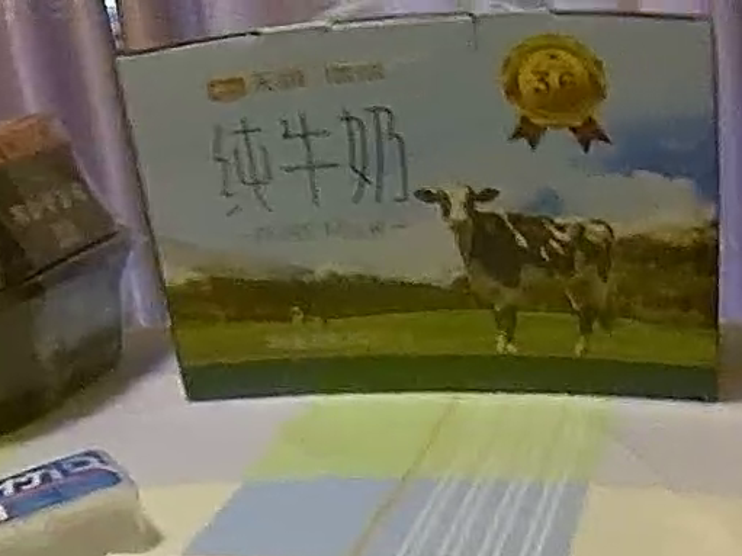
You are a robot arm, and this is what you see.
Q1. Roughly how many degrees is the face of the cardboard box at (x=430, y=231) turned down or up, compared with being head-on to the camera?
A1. 11 degrees down.

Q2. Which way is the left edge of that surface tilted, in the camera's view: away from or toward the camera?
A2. Away.

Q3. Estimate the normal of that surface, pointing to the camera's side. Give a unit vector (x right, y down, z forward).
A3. x=-0.19, y=0.23, z=-0.95

